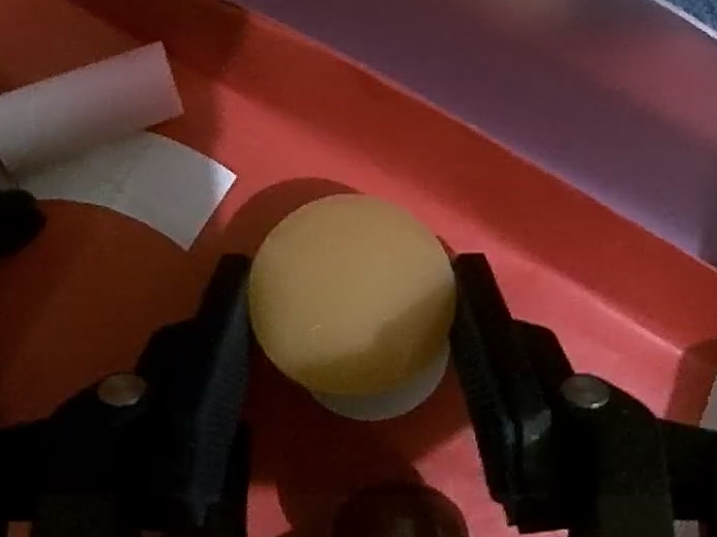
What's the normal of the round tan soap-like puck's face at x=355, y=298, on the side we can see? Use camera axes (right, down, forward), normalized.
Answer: x=-0.04, y=-0.28, z=-0.96
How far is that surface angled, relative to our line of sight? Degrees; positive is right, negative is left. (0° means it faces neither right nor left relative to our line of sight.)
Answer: -3
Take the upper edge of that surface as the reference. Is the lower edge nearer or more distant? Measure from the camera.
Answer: Nearer
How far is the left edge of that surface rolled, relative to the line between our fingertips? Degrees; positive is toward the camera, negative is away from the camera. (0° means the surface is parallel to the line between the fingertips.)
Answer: -3
